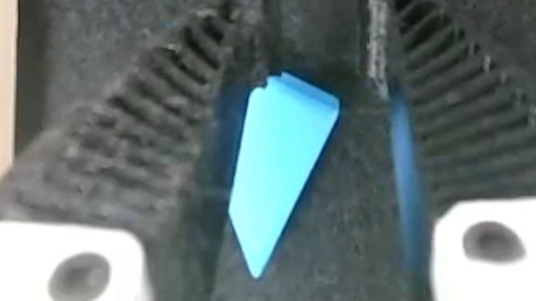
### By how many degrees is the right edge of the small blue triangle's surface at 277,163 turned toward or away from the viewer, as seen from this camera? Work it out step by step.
Normal (right, down, forward): x=-0.13, y=0.35, z=-0.93
Result: Toward by 7 deg

